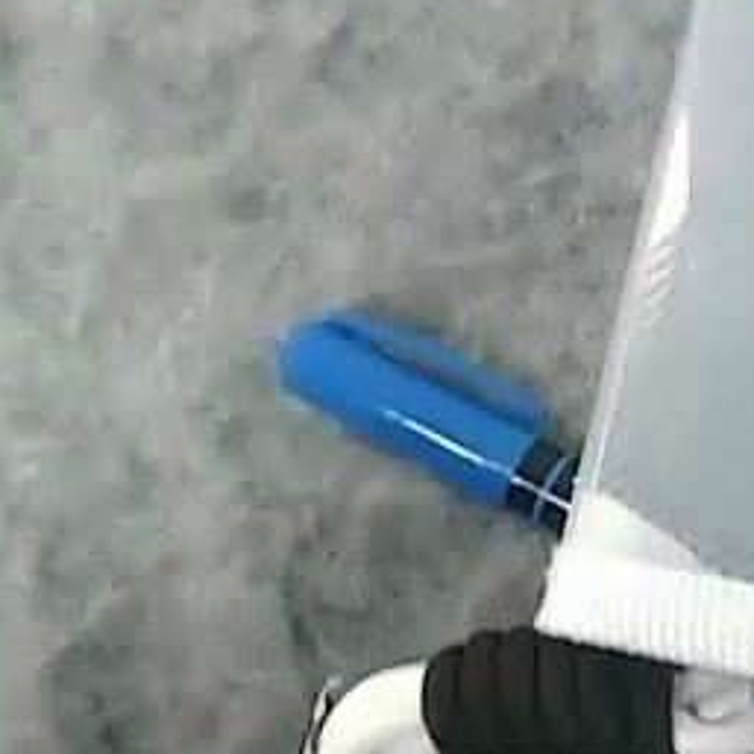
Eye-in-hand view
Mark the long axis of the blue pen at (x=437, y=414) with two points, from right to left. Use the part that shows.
(x=580, y=496) and (x=290, y=329)
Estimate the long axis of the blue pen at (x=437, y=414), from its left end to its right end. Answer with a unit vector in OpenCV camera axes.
(0.79, 0.44, -0.43)
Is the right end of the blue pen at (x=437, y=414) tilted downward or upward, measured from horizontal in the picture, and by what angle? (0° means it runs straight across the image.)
30 deg down
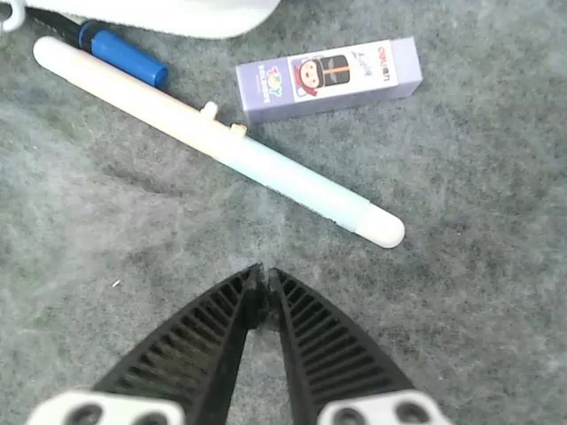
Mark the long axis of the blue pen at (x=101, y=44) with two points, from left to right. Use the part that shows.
(x=26, y=8) and (x=167, y=77)
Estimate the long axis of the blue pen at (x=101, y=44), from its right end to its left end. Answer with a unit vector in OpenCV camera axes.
(-0.89, -0.46, 0.09)
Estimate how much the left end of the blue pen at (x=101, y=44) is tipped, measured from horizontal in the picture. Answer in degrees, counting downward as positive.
-26
